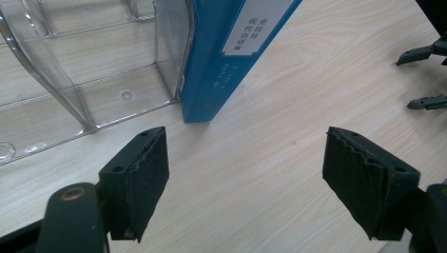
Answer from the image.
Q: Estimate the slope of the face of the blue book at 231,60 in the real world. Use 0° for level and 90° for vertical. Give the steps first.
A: Normal (right, down, forward): x=0.15, y=0.96, z=-0.24
Up: x=0.30, y=-0.27, z=-0.92
Result: 90 degrees.
